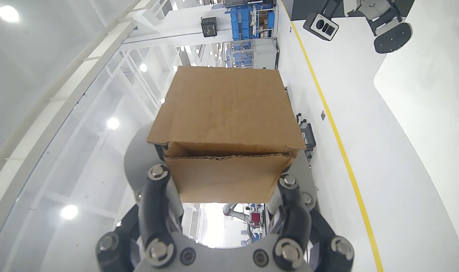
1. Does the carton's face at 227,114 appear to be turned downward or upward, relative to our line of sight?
Up.
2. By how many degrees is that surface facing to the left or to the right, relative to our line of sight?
Right by 2°.
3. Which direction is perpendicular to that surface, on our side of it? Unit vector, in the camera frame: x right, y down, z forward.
(0.04, -0.60, -0.80)
